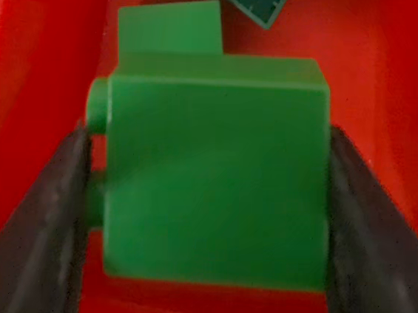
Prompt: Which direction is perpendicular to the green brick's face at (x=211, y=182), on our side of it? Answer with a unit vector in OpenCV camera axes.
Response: (-0.07, 0.43, -0.90)

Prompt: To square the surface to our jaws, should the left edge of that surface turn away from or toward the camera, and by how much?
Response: turn it toward the camera by 5°

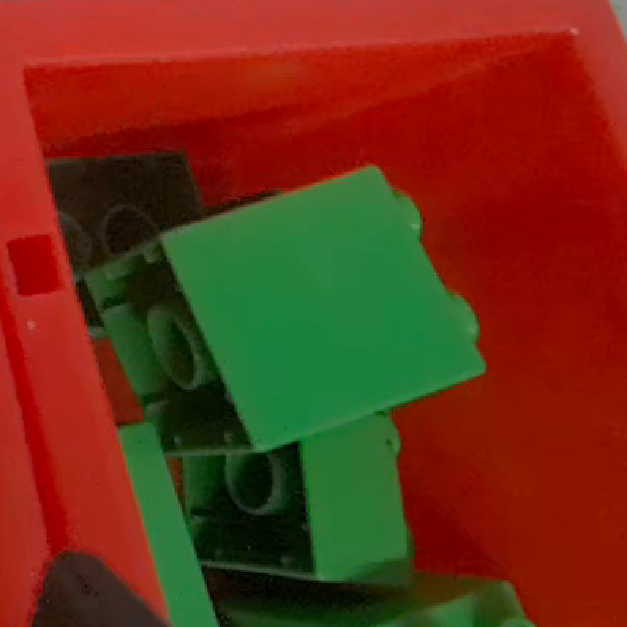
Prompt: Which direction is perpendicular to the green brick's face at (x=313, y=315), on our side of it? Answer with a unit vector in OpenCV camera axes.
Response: (0.53, -0.17, -0.83)

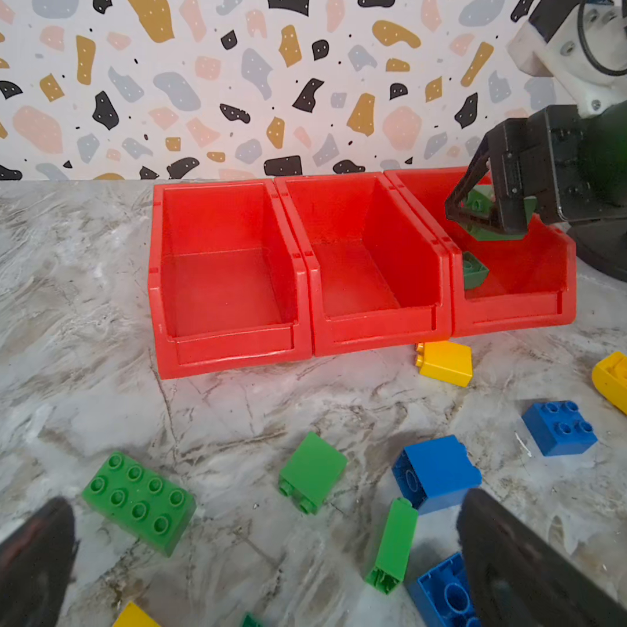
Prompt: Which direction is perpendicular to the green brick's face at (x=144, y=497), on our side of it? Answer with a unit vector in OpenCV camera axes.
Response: (0.11, -0.68, -0.72)

